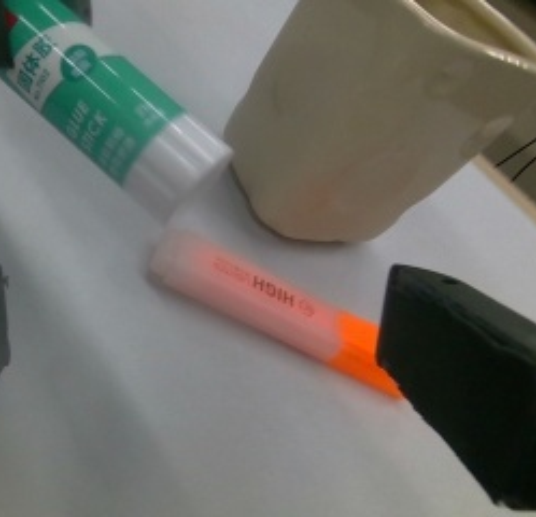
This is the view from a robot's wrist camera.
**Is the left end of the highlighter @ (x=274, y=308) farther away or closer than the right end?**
Closer

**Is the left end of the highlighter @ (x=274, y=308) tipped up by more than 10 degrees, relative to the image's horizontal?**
Yes

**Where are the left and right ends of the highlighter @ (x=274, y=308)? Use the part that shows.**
(x=156, y=245) and (x=411, y=382)

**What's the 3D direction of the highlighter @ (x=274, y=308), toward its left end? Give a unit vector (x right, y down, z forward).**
x=-0.83, y=-0.47, z=-0.31

